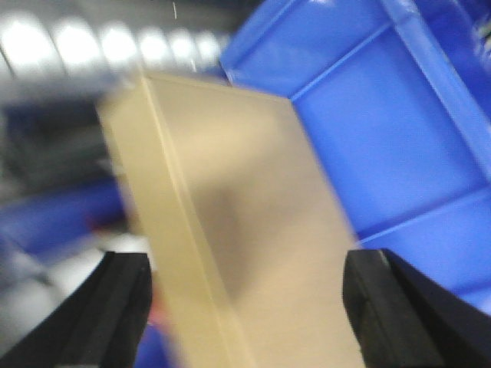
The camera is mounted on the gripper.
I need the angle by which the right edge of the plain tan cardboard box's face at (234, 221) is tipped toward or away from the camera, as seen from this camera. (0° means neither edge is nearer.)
45 degrees away

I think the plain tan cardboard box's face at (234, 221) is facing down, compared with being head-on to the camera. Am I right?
No

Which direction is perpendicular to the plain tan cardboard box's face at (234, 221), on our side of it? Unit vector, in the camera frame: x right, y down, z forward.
(0.70, -0.34, -0.63)

